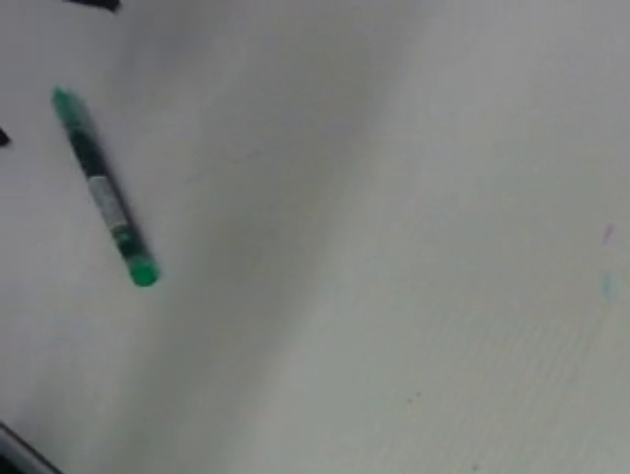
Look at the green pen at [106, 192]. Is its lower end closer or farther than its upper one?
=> closer
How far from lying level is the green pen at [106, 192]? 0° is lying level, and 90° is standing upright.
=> 1°
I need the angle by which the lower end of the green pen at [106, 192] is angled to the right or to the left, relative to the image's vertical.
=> 25° right
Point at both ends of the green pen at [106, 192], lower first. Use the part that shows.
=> [148, 285] and [58, 89]
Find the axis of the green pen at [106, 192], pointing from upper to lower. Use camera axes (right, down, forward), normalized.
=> x=0.32, y=0.71, z=-0.63
